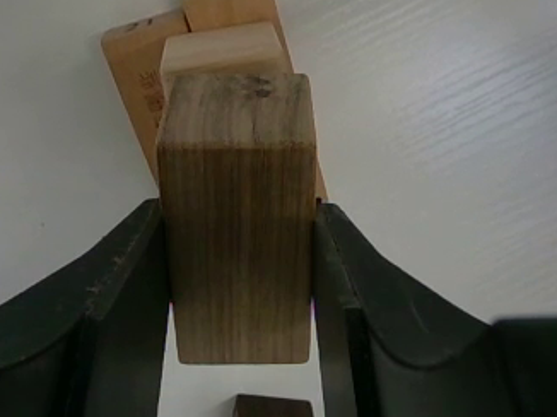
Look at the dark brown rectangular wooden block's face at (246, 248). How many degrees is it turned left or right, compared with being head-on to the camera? 3 degrees left.
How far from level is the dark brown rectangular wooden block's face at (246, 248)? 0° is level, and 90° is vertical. 7 degrees.
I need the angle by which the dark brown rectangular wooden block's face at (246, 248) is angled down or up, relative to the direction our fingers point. 22 degrees up.
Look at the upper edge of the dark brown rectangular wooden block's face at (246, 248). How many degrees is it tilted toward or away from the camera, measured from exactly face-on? 38 degrees toward.
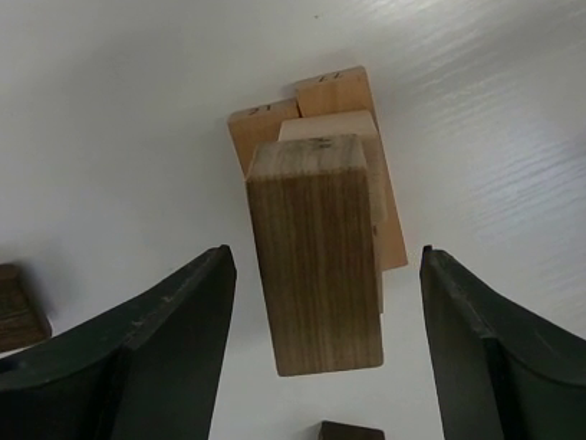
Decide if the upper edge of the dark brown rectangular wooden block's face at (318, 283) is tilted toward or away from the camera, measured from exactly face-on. Toward.
